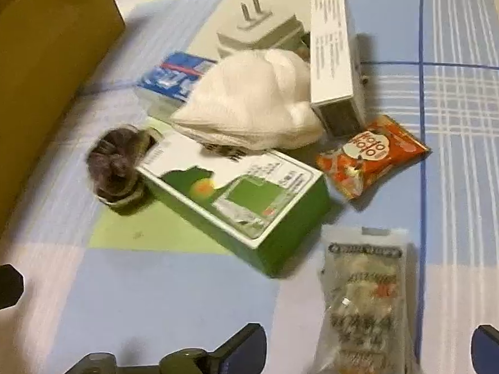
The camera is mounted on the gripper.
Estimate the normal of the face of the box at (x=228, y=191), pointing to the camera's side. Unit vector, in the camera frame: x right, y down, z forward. (-0.29, -0.62, -0.73)
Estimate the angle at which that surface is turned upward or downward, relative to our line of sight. 40° upward
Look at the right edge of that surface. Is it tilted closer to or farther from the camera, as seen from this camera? Closer to the camera
